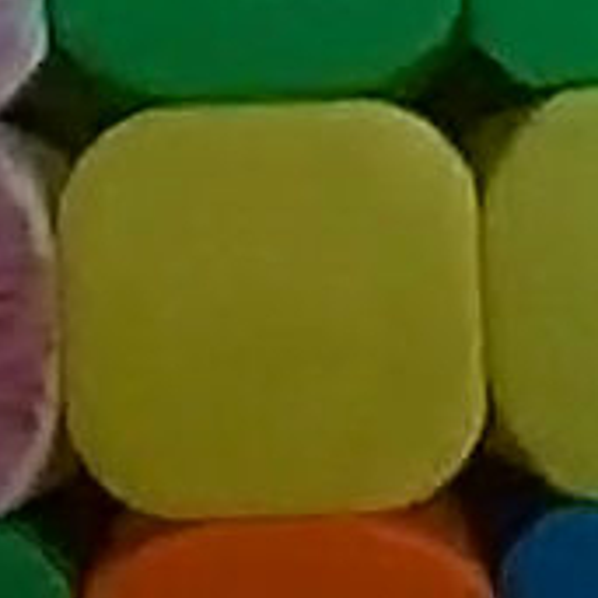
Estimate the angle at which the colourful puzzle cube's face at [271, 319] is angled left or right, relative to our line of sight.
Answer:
Left by 1°
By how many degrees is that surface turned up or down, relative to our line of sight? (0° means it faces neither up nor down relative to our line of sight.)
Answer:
Down by 4°
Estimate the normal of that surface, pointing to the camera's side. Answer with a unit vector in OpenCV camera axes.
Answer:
x=-0.01, y=0.06, z=-1.00
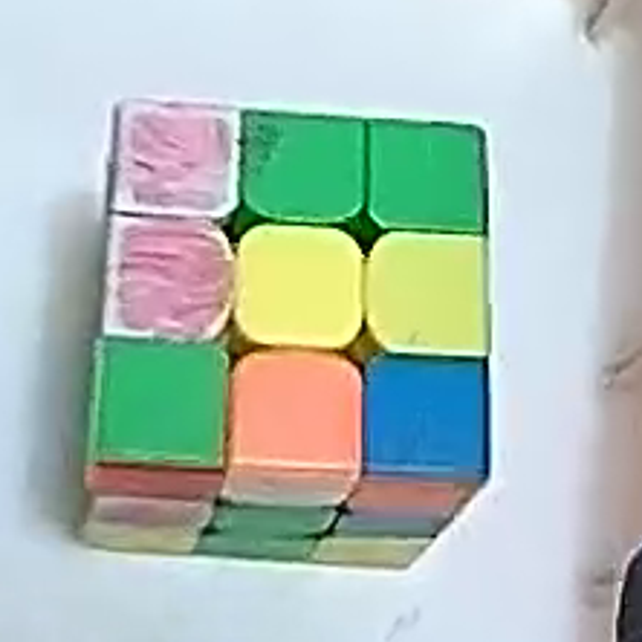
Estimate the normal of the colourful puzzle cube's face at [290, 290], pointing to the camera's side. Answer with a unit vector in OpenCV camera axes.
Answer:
x=0.13, y=-0.32, z=-0.94
